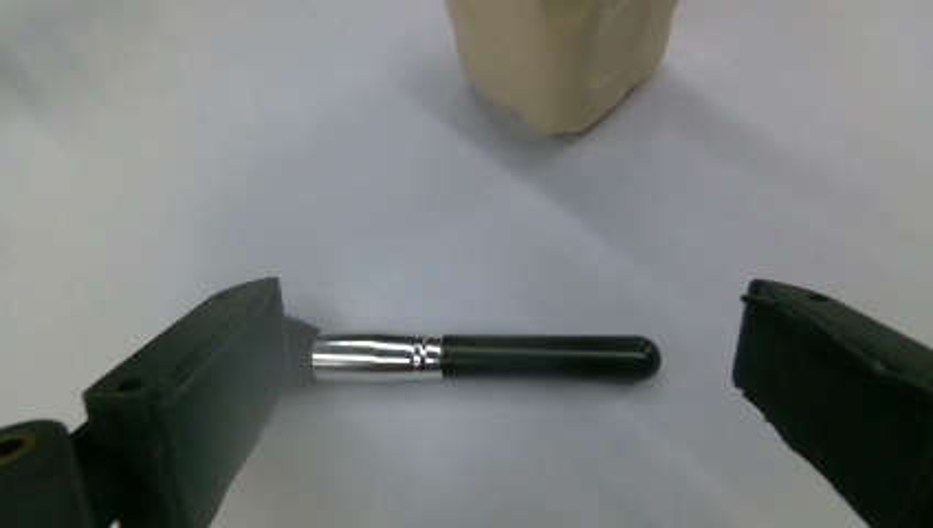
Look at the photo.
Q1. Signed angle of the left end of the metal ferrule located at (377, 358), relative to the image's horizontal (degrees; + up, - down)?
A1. -1

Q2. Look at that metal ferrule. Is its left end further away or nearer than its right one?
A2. further away

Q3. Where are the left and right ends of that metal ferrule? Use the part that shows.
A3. (311, 359) and (441, 356)

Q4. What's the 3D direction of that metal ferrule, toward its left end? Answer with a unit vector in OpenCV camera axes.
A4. x=-0.99, y=0.04, z=0.09

